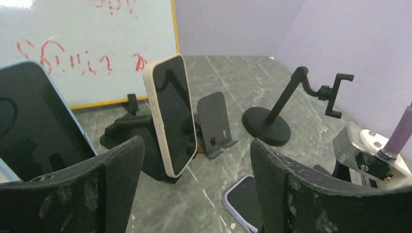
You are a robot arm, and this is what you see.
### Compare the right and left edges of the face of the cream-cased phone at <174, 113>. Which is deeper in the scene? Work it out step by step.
Normal (right, down, forward): [0.93, 0.06, -0.37]
Result: Right

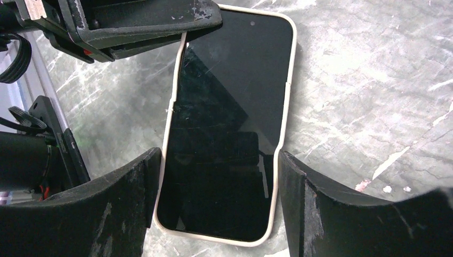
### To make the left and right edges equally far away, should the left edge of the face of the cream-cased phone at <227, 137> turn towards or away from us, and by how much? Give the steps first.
Normal (right, down, forward): [-0.11, -0.09, -0.99]
Result: Turn it towards us by 6°

